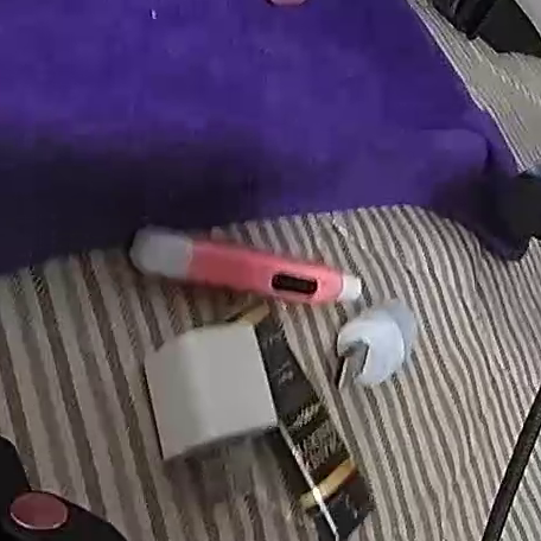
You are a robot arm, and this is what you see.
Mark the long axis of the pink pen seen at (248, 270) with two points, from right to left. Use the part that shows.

(362, 293) and (131, 246)

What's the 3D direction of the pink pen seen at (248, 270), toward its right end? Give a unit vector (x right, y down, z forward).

x=0.79, y=0.16, z=0.59

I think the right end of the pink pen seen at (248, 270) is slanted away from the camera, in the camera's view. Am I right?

yes

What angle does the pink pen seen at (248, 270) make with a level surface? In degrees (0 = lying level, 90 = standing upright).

2 deg

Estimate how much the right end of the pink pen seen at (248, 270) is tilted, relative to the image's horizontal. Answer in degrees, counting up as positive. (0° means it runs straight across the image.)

-11

